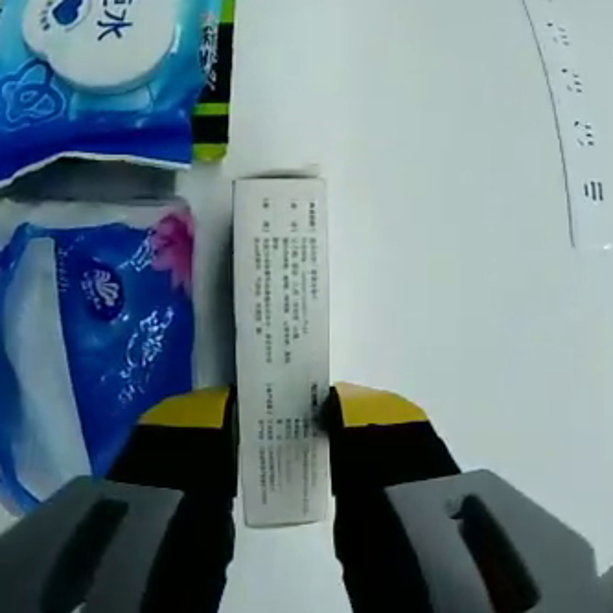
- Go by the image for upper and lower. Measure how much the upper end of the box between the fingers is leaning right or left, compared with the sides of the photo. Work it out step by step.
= Ends: upper 278,177; lower 283,525
Result: Left by 1°
